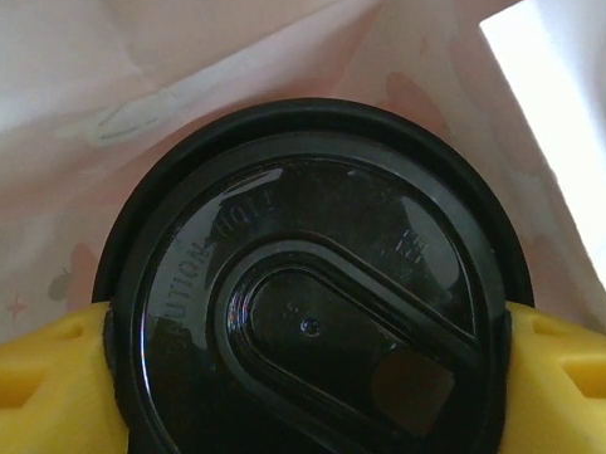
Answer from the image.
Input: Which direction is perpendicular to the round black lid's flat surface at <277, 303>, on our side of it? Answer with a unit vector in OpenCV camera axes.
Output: (-0.01, -0.08, -1.00)
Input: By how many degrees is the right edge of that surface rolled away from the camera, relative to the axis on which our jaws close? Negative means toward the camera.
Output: 0
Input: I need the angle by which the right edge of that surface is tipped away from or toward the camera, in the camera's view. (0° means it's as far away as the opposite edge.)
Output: 3° toward the camera
